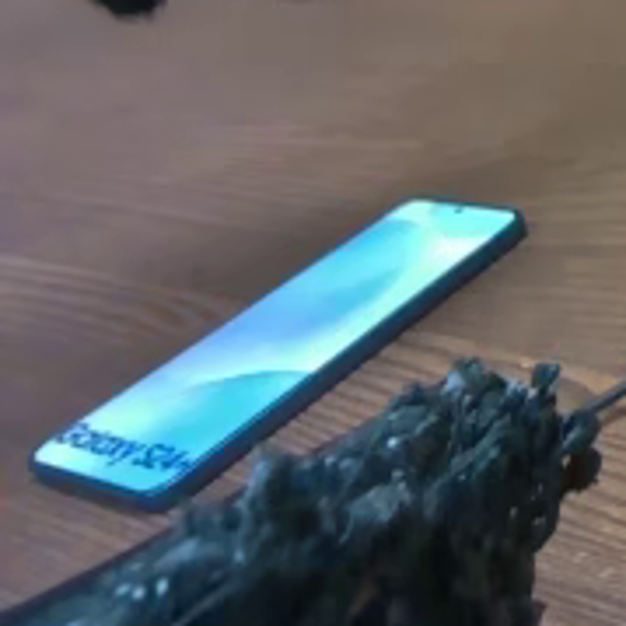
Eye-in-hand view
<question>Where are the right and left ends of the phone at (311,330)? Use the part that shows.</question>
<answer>(501,192) and (66,504)</answer>
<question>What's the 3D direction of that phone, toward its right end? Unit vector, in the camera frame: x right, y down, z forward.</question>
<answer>(0.72, -0.58, 0.38)</answer>
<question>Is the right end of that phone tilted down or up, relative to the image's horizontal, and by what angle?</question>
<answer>36° up</answer>
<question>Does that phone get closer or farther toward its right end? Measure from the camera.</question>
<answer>farther</answer>
